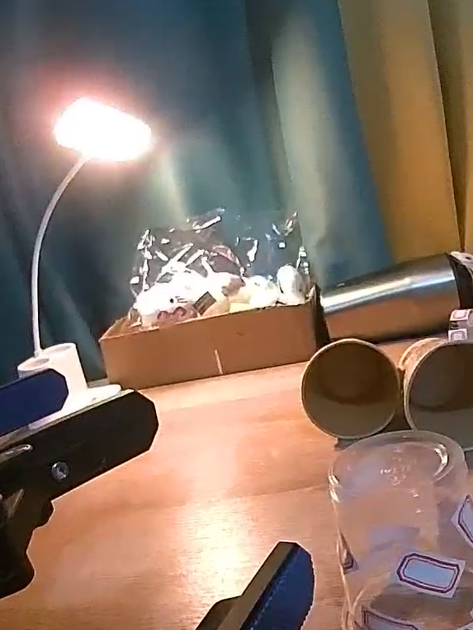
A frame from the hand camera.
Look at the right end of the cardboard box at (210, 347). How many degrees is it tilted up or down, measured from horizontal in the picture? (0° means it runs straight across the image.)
up by 9°

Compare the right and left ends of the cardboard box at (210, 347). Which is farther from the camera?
left

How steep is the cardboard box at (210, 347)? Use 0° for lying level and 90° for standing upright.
3°

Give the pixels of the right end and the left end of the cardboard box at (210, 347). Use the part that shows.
(321, 331) and (102, 366)

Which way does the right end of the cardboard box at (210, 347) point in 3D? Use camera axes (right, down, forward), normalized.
x=0.97, y=-0.13, z=-0.20

